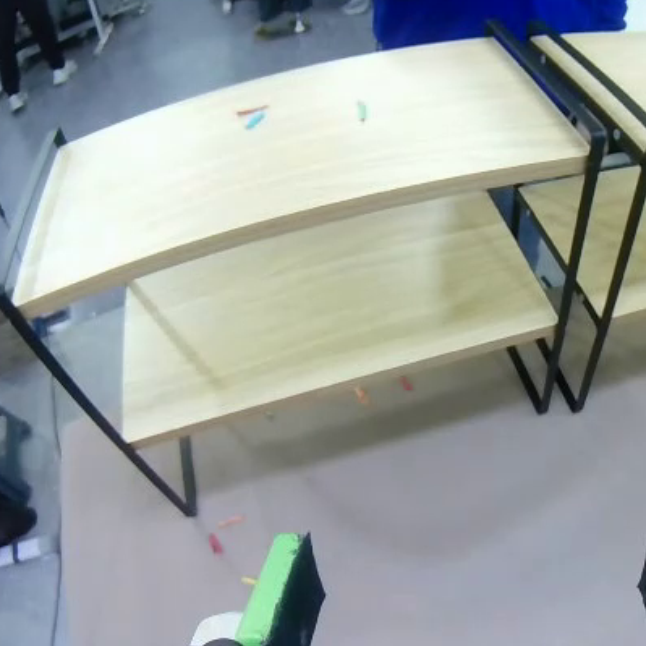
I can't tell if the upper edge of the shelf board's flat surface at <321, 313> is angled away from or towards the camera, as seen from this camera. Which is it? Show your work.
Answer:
Normal (right, down, forward): x=-0.19, y=-0.61, z=-0.77
Result: away
